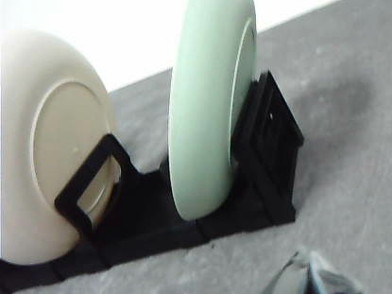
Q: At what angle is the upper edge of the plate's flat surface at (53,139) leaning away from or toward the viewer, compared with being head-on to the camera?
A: 2° toward.
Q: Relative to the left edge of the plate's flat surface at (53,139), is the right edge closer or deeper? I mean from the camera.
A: Deeper.
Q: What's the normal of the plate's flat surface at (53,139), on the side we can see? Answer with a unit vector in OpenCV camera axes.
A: (0.95, 0.03, -0.30)
